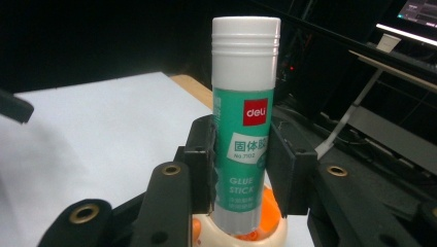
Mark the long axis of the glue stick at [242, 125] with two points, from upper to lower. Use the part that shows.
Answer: [247, 16] and [236, 234]
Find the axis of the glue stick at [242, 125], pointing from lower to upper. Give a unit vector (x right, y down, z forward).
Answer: (0.02, -0.96, -0.29)
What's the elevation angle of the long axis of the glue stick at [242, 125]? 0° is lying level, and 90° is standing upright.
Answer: 66°
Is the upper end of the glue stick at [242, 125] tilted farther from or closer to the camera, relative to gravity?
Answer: farther
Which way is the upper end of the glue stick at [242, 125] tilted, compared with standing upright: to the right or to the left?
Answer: left
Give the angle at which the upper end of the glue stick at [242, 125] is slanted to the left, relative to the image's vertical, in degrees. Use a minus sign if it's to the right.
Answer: -3
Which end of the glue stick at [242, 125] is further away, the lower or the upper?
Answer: lower
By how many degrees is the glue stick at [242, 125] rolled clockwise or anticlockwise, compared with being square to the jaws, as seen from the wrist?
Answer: clockwise by 1°
